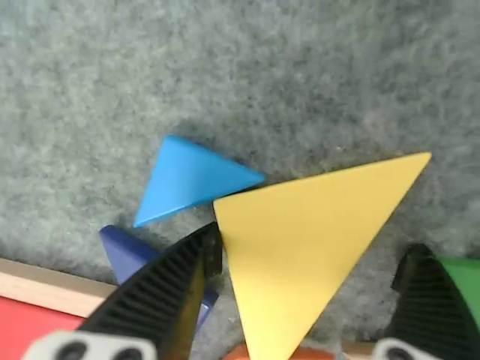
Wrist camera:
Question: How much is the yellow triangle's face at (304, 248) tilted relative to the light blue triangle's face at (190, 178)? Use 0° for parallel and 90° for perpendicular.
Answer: 1°

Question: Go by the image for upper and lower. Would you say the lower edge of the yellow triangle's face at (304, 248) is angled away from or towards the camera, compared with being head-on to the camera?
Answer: Away from the camera

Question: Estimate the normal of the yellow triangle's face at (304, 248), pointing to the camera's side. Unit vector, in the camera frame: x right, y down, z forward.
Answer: [-0.16, 0.18, -0.97]

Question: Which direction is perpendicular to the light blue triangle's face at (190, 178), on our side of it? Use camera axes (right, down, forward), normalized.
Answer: [-0.14, 0.18, -0.97]

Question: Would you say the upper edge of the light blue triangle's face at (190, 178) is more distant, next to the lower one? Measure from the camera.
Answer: No

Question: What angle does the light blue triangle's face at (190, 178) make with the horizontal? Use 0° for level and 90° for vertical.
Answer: 2°

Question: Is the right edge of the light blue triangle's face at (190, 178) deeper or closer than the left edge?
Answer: Closer

